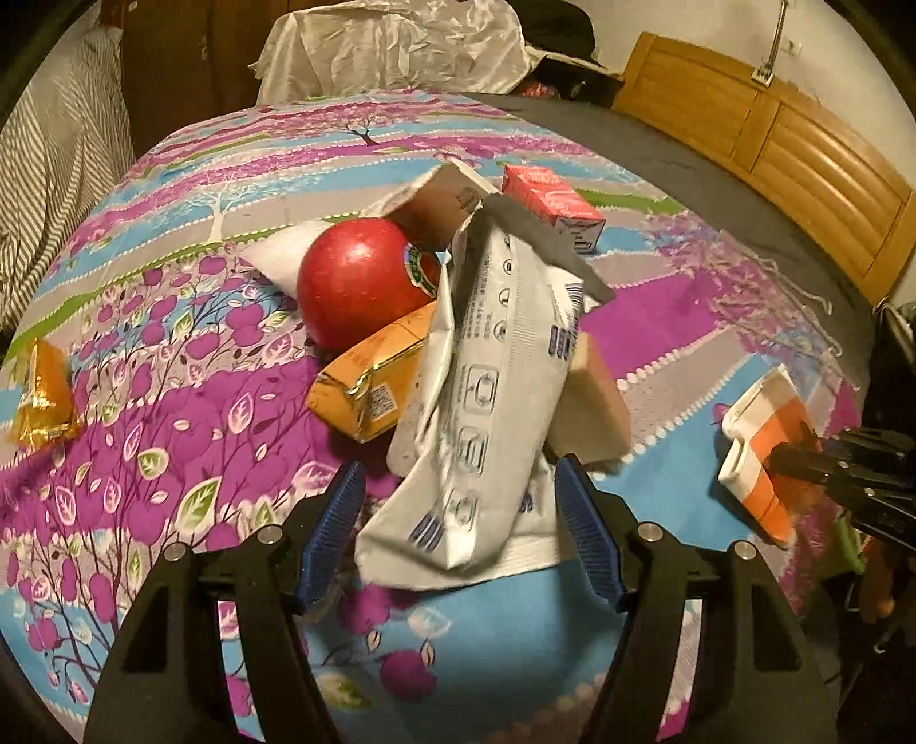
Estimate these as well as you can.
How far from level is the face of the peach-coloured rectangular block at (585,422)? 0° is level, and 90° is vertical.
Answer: 69 deg
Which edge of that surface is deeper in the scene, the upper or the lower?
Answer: Lower
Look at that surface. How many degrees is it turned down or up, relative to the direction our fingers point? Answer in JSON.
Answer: {"direction": "down", "degrees": 16}
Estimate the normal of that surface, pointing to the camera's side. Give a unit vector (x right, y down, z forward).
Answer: [-0.06, 0.49, -0.87]
